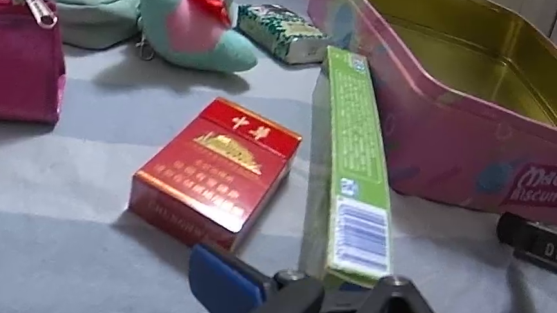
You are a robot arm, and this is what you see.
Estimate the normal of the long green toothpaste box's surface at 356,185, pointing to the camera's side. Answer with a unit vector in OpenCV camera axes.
x=0.27, y=-0.77, z=-0.57
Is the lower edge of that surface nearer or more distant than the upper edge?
nearer
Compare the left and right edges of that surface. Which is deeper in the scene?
the right edge
